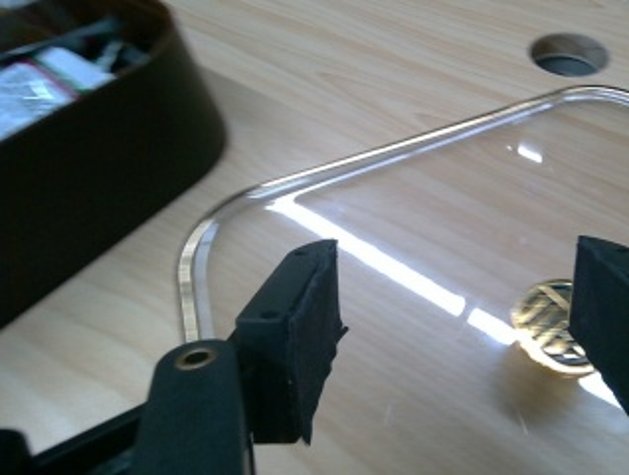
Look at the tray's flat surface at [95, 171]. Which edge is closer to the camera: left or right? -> The left edge
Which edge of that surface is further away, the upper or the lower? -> The lower edge
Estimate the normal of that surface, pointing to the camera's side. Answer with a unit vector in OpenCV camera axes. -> x=0.71, y=0.47, z=-0.53
